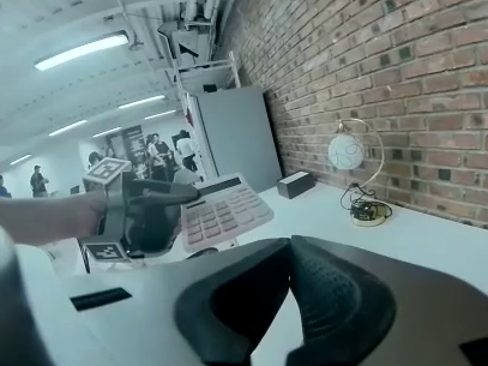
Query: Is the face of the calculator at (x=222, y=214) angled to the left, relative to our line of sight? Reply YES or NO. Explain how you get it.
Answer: Normal (right, down, forward): (-0.18, -0.80, -0.58)
Result: YES
